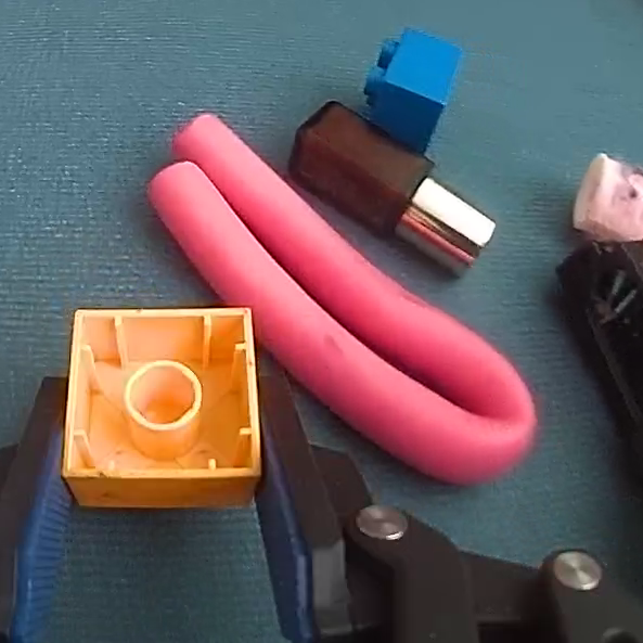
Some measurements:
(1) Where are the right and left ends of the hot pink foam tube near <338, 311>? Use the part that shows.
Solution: <509, 472> and <162, 152>
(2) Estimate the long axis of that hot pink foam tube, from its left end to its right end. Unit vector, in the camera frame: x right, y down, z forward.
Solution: (0.72, 0.67, -0.21)
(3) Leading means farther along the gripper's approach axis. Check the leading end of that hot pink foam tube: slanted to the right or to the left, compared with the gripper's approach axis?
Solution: To the left.
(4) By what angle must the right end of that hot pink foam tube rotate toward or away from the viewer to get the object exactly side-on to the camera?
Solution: Turn it 13 degrees away from the viewer.
